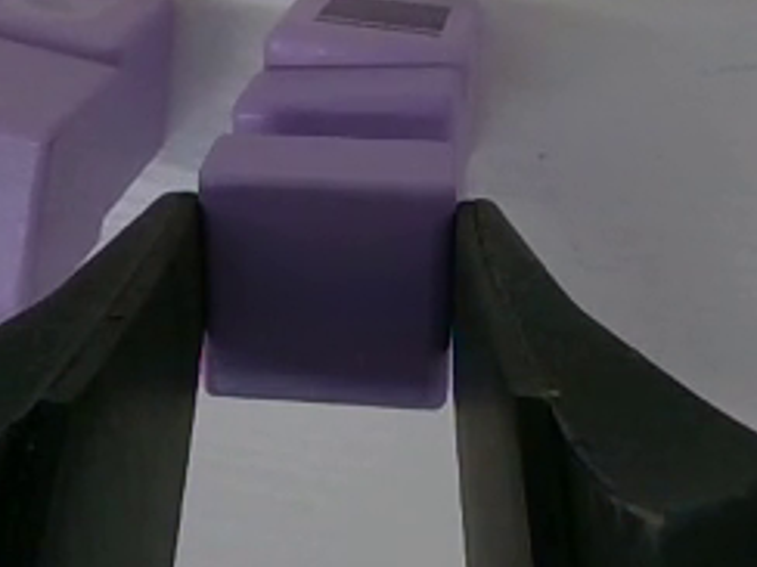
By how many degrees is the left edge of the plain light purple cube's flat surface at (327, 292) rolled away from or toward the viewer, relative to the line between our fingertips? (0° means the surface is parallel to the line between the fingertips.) 6° away
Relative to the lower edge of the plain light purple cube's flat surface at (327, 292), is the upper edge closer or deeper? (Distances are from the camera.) closer
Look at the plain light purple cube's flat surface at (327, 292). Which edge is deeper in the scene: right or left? left
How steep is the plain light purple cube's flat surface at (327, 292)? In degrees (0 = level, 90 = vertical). 3°
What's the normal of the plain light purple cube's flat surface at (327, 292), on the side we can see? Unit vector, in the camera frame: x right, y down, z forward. (-0.10, 0.45, -0.89)
